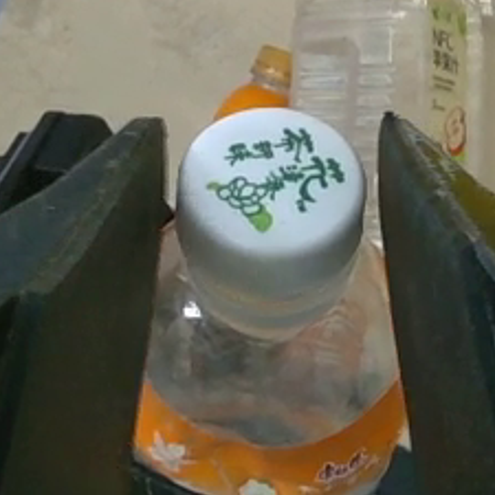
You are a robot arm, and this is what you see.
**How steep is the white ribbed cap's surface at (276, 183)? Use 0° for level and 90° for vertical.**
47 deg

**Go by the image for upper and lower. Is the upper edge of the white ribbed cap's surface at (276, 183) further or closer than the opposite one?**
further

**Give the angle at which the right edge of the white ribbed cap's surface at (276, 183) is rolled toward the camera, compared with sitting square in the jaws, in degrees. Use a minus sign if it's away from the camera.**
-1

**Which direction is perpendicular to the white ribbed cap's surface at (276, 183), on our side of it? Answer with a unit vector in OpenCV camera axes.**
(-0.01, -0.50, -0.87)

